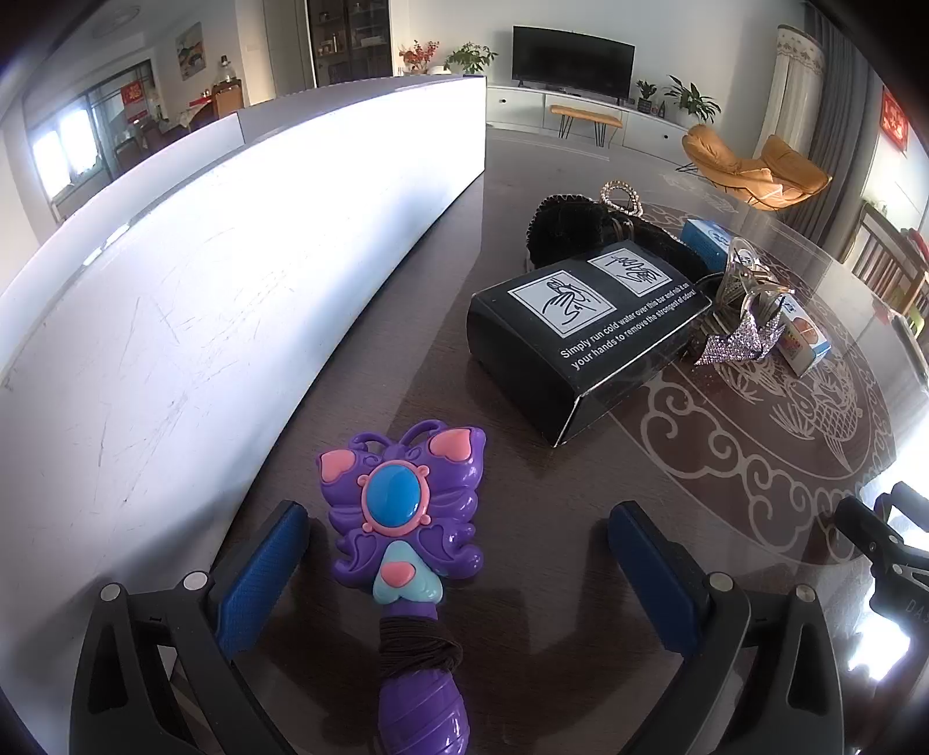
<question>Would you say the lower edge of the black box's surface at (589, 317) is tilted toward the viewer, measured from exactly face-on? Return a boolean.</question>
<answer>true</answer>
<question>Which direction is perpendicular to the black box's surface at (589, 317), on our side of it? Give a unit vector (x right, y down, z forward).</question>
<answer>(0.01, -0.61, -0.79)</answer>
